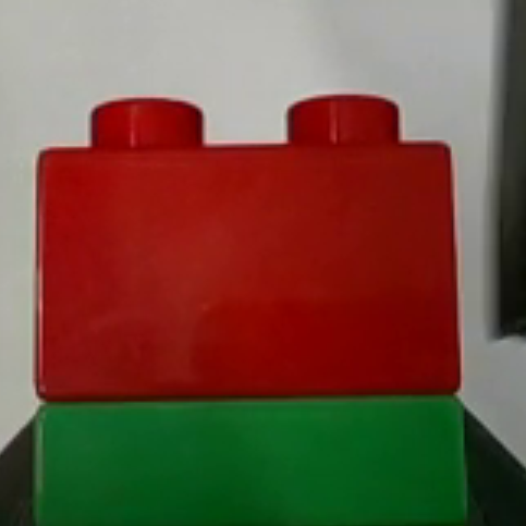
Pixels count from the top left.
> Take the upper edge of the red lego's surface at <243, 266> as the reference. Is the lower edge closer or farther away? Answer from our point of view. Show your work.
Normal (right, down, forward): [0.00, -0.16, -0.99]
Result: Closer
